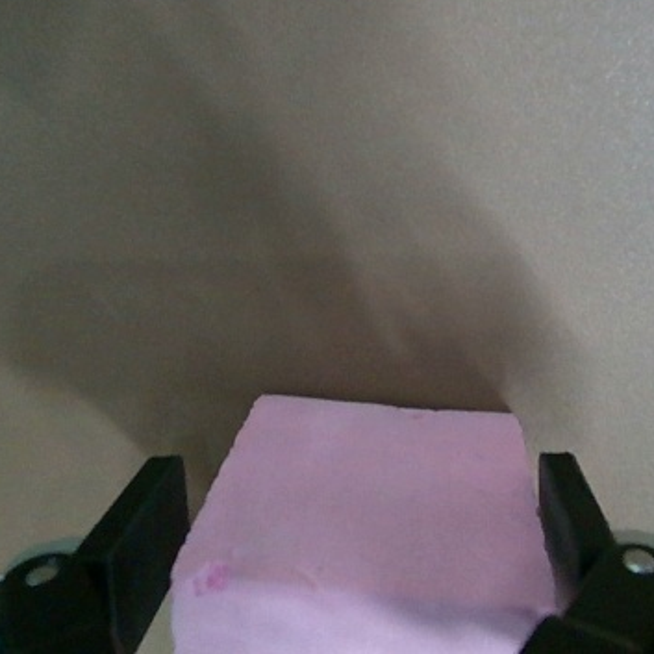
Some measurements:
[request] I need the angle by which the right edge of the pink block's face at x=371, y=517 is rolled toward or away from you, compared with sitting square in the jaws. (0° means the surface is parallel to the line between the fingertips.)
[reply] away from me by 3°
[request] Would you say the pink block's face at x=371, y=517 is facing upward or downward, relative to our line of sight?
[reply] upward
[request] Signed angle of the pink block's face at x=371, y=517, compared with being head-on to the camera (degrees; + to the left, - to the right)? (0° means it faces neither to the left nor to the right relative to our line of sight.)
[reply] -1
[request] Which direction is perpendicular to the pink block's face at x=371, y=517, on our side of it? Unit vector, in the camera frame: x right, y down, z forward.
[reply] (0.00, -0.91, -0.42)
